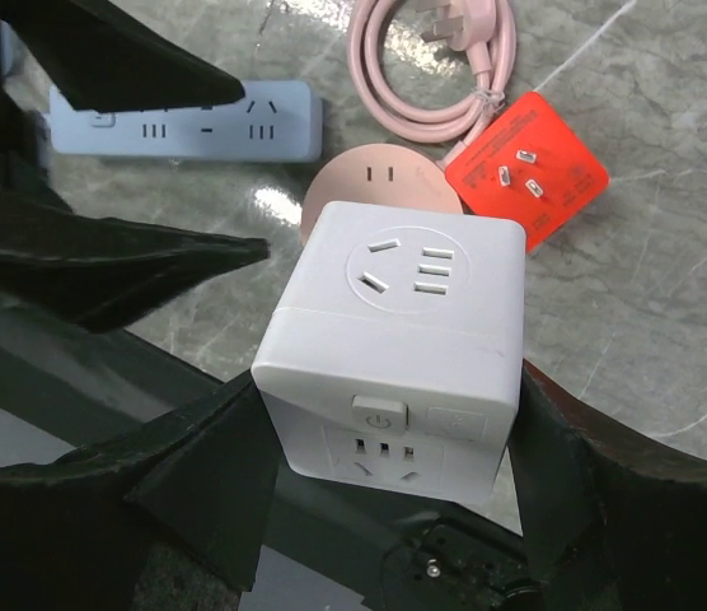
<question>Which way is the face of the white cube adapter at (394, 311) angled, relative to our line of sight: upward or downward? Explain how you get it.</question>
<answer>Normal (right, down, forward): x=-0.09, y=-0.63, z=-0.77
Result: up</answer>
